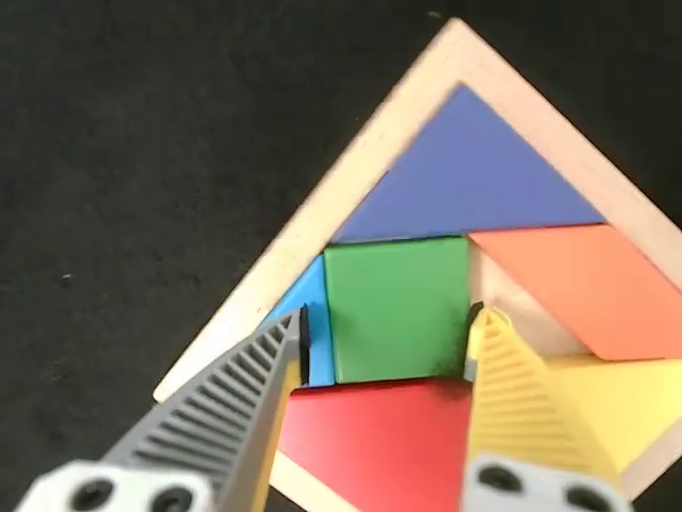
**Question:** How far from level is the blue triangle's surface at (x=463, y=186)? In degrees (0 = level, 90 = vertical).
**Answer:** 4°

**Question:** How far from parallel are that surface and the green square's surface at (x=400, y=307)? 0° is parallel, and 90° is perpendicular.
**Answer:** 3°

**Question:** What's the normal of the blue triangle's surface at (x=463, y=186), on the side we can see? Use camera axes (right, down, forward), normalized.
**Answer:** x=-0.01, y=0.25, z=-0.97

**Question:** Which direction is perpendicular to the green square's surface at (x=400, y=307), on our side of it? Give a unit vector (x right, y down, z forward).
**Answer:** x=0.02, y=0.21, z=-0.98

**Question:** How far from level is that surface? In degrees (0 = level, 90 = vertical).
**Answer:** 2°

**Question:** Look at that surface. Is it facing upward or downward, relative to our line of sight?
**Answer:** Down

